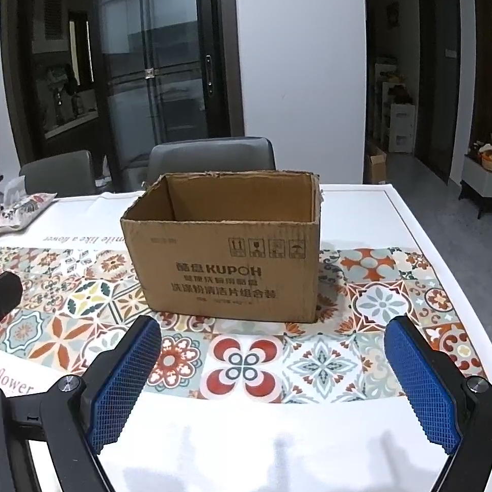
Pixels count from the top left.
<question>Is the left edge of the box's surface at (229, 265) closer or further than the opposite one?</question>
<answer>further</answer>
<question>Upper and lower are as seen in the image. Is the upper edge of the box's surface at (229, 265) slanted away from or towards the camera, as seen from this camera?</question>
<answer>towards the camera</answer>
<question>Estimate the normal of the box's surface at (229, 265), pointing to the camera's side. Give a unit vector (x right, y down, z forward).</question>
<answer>[-0.19, 0.58, -0.80]</answer>
